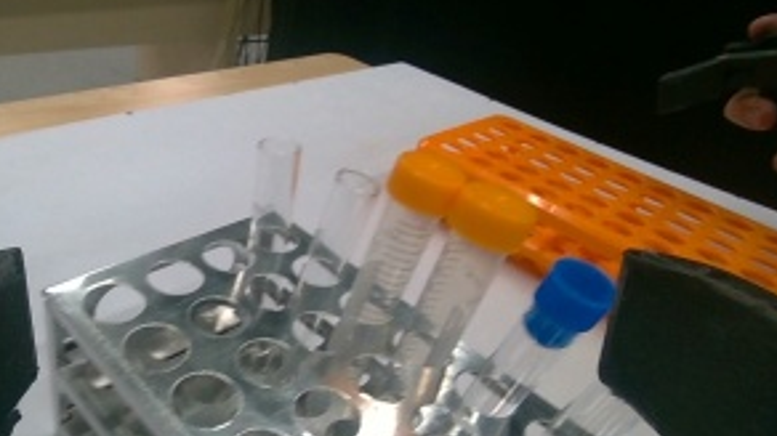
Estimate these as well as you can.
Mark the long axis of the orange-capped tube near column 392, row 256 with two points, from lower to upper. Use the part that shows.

column 350, row 356 and column 435, row 153

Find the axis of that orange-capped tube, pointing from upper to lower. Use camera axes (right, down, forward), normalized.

x=-0.32, y=0.84, z=0.43

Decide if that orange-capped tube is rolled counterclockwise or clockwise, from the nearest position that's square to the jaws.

clockwise

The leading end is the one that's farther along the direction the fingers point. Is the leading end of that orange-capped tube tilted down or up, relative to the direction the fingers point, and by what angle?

down by 74°

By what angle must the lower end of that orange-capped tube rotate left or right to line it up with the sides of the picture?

turn it right by 23°

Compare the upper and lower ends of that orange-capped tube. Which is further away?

lower

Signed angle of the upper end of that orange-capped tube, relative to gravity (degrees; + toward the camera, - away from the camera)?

-2

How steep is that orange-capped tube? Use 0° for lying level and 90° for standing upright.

86°

